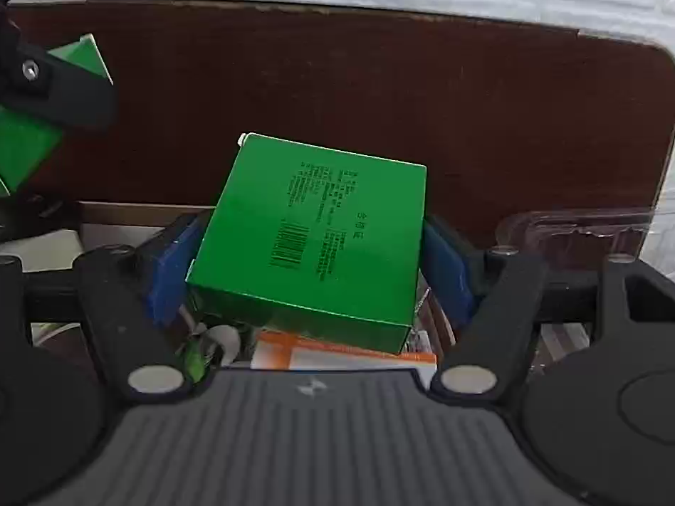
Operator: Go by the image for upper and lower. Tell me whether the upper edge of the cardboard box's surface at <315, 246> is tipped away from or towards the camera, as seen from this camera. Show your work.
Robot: Normal (right, down, forward): [0.06, -0.50, -0.86]
Result: Away from the camera.
